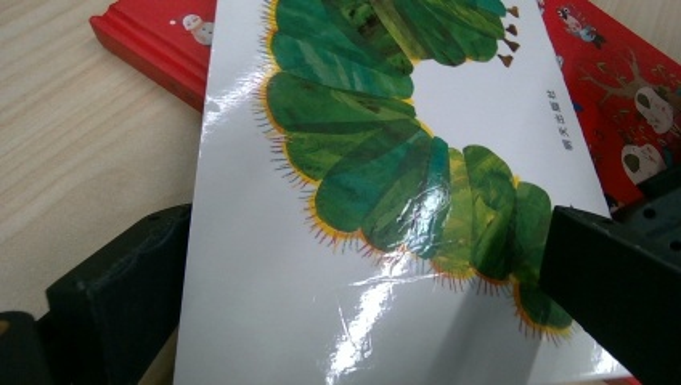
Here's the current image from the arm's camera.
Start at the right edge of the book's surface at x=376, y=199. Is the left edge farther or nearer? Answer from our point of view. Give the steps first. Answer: Normal (right, down, forward): x=0.28, y=-0.34, z=-0.90
Result: nearer
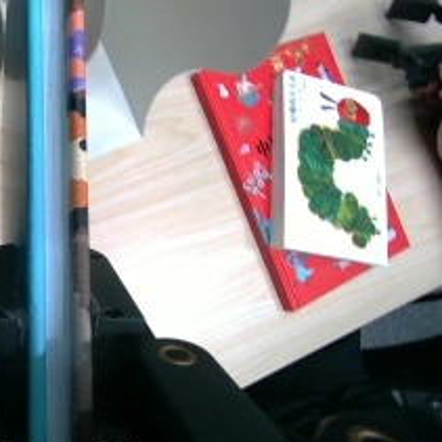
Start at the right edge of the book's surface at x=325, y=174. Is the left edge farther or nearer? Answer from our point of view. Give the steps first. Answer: Normal (right, down, forward): x=0.65, y=-0.18, z=-0.74
Result: nearer
